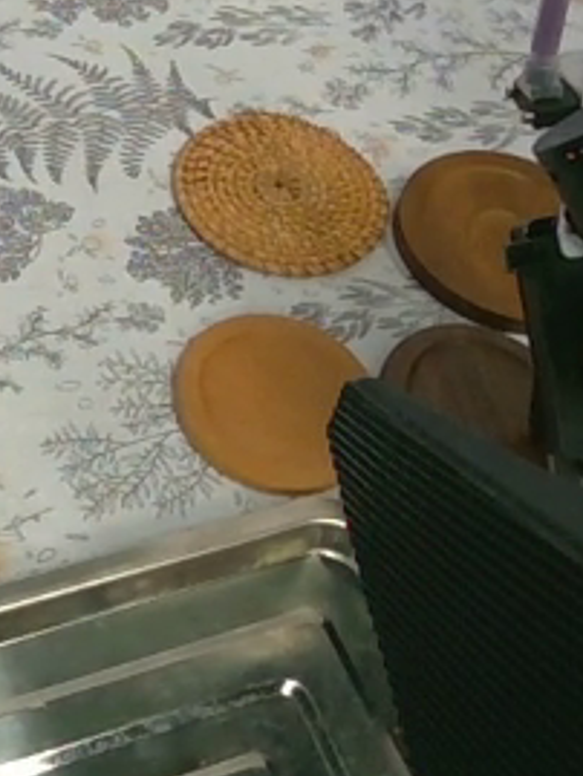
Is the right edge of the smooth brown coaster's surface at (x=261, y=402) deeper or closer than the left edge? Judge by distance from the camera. deeper
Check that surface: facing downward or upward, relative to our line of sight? upward
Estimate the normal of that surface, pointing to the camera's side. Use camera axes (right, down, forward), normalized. (0.25, -0.54, -0.80)
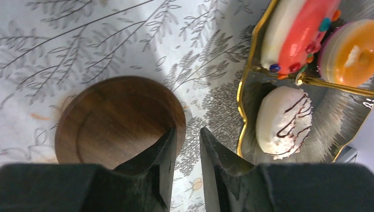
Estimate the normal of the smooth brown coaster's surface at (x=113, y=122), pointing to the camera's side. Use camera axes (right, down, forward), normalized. (0.45, 0.30, -0.84)
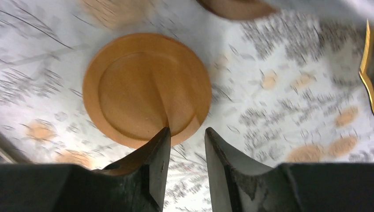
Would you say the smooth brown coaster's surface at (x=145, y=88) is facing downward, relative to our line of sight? yes
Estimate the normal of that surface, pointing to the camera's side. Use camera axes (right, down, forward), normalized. (0.09, 0.44, -0.90)
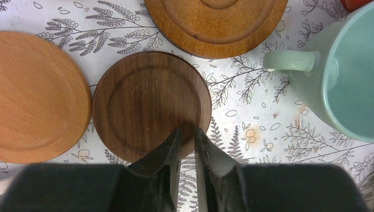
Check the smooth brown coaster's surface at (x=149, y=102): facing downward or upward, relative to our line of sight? downward
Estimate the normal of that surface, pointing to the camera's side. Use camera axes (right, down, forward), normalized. (0.15, 0.20, -0.97)
